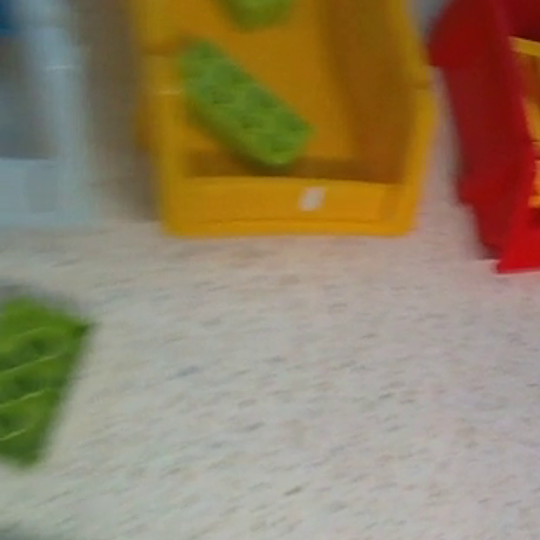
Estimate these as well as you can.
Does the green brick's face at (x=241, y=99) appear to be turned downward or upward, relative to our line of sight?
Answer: up
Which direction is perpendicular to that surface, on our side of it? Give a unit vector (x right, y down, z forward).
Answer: [0.22, -0.32, -0.92]
